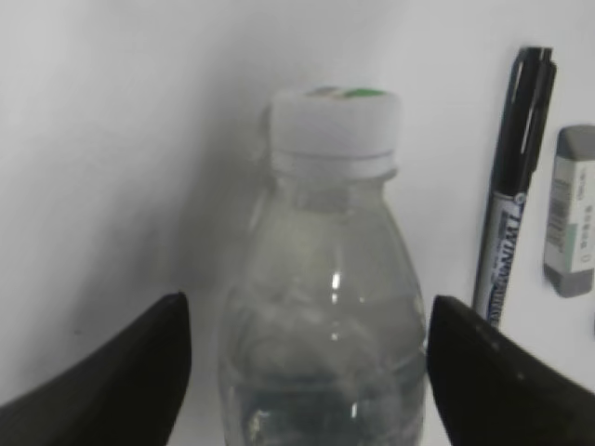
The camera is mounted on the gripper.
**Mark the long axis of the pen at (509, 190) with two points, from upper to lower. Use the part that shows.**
(537, 47) and (484, 323)

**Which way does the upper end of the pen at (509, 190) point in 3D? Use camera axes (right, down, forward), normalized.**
(0.03, -0.93, -0.36)

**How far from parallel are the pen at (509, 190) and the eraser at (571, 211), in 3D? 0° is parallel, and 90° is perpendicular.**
10°

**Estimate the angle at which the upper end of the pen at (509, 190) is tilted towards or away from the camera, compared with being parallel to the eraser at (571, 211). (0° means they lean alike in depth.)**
5° away

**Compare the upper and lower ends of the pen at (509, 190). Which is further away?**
Lower

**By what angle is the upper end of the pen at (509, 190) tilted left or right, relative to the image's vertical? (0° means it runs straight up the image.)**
11° right

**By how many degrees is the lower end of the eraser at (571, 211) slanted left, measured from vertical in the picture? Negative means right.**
4

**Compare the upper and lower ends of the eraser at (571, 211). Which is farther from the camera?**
Lower

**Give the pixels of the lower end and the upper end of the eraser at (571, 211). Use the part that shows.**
(565, 297) and (577, 125)

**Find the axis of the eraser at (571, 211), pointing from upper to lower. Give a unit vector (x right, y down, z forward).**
(0.14, 0.92, 0.37)

